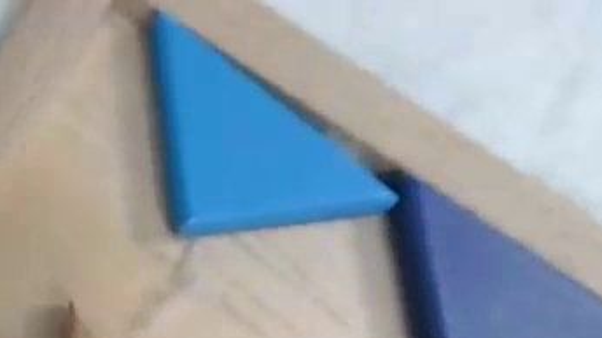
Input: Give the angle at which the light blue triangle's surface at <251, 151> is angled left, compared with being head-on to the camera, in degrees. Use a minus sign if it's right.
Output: -16
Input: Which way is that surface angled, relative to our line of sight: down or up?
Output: up
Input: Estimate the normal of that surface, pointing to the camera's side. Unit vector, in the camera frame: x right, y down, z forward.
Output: (0.32, -0.29, -0.90)
